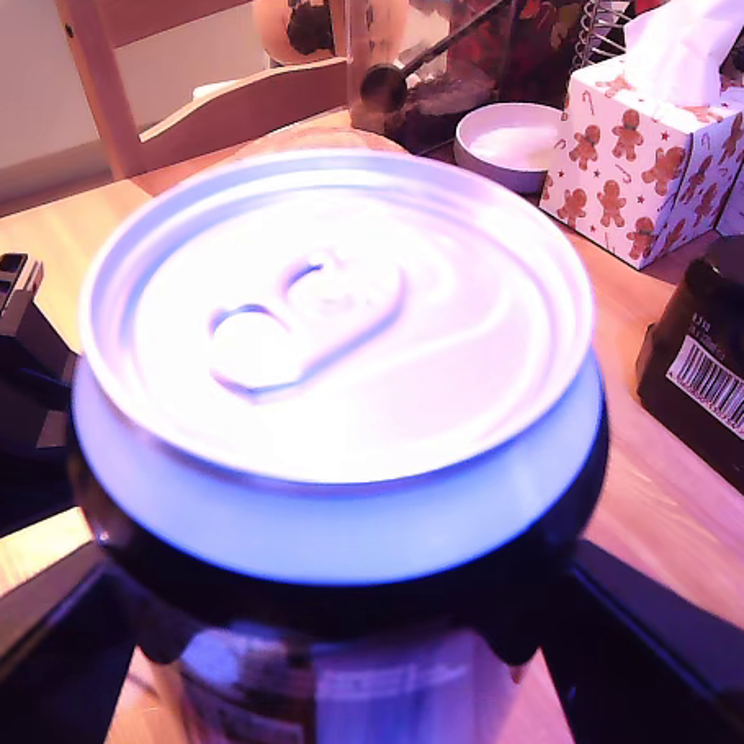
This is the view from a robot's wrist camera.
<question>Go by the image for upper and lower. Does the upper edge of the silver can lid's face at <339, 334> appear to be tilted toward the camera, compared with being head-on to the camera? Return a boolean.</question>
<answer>False</answer>
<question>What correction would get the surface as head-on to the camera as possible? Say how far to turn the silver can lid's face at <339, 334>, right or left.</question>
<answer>0°</answer>
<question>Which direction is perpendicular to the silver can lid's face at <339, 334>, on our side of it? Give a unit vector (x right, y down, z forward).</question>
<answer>(0.03, -0.66, -0.75)</answer>
